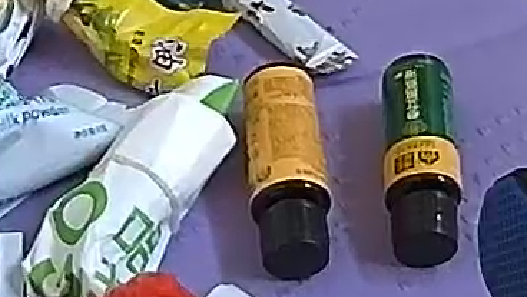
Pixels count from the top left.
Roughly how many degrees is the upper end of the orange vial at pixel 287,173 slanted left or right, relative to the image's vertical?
6 degrees left

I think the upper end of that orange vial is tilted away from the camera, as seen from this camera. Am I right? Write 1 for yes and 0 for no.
1

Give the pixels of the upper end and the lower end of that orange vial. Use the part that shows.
276,64 and 297,281

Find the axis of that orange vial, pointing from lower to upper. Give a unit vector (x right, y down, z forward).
(-0.07, -0.81, 0.58)

